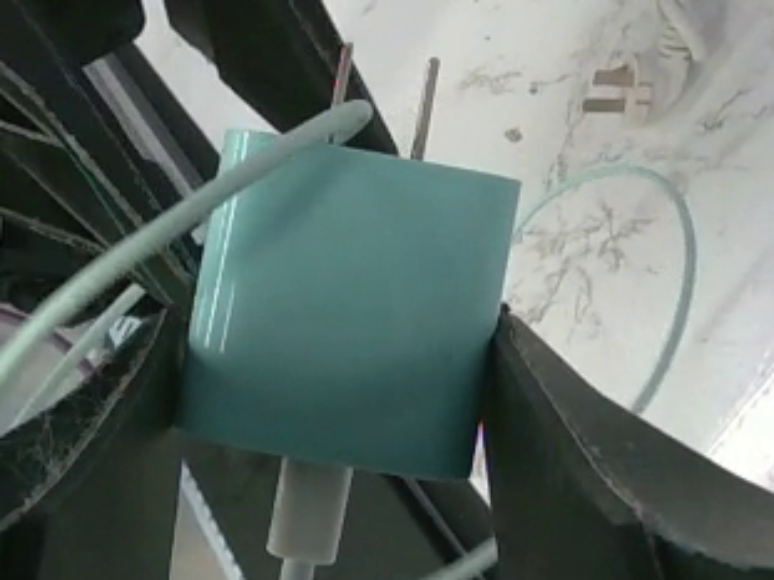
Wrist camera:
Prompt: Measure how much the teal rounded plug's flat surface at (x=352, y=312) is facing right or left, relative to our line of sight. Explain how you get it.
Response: Normal (right, down, forward): (0.08, 0.06, -0.99)
Result: Right by 3 deg

